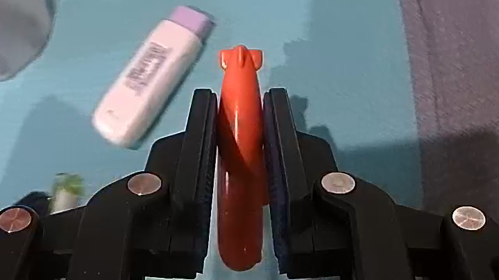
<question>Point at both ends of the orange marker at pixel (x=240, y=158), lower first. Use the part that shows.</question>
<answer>(x=242, y=270) and (x=239, y=46)</answer>
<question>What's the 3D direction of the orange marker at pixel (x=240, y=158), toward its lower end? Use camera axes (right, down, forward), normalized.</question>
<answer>x=0.02, y=1.00, z=0.02</answer>
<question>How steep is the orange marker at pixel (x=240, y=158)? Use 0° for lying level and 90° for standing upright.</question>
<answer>12 degrees</answer>
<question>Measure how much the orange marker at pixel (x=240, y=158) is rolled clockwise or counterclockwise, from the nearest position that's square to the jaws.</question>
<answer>counterclockwise by 1 degree</answer>
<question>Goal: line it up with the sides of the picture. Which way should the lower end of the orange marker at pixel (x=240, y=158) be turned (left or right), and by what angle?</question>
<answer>turn it left by 1 degree</answer>
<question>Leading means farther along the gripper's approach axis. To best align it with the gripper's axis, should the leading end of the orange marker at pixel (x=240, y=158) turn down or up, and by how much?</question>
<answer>turn it down by 56 degrees</answer>
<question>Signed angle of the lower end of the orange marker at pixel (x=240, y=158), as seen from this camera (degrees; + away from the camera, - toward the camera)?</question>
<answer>4</answer>
